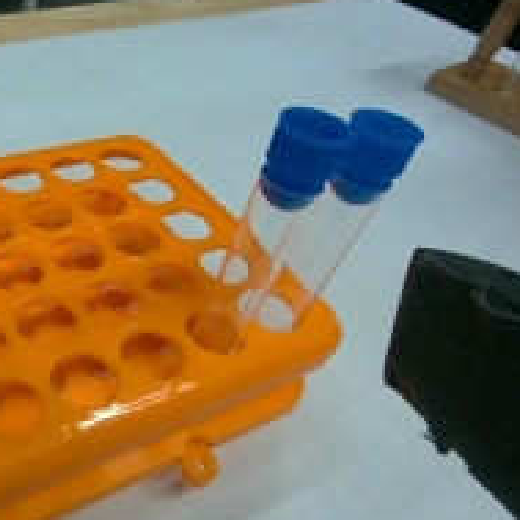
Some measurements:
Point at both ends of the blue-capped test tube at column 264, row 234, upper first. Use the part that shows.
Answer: column 326, row 112 and column 207, row 347
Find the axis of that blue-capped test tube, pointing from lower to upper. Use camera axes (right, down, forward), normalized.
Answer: (0.33, -0.67, -0.66)
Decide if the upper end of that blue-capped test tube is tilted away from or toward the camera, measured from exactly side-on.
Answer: Toward the camera.
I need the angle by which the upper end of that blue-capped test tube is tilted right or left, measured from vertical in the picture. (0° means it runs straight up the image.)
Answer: 27° right.
